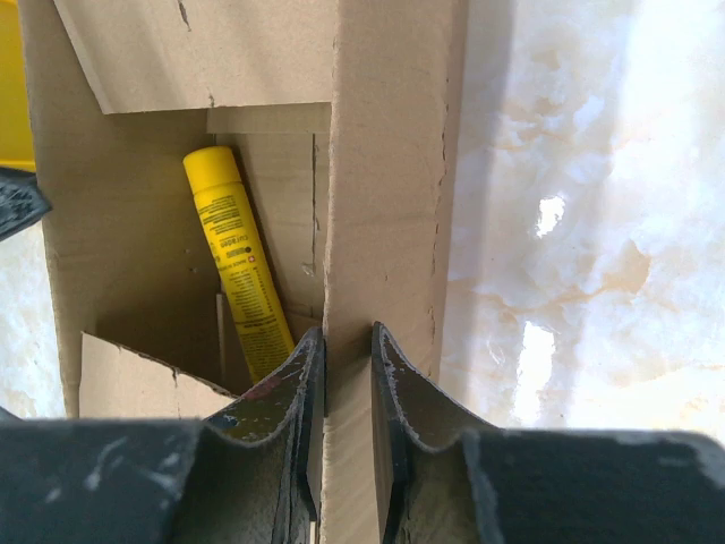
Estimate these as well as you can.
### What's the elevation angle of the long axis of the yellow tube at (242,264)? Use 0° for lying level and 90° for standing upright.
2 degrees

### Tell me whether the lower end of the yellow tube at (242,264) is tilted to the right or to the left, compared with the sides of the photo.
right

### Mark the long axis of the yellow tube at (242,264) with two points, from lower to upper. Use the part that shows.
(278,374) and (205,148)

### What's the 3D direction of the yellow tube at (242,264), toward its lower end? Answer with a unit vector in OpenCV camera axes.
[0.29, 0.95, 0.04]

